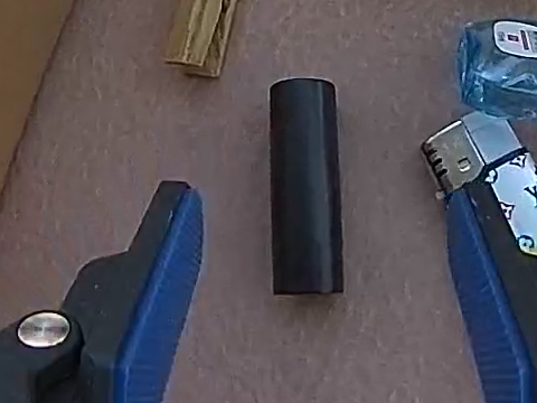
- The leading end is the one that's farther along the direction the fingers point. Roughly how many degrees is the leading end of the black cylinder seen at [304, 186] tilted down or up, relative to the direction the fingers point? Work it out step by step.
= Ends: upper [304, 77]; lower [304, 295]
Axis, lower to upper (right, down, forward): [0.01, -0.99, 0.11]
Fingers: [0.07, -0.50, 0.87]
Result: 54 degrees up.
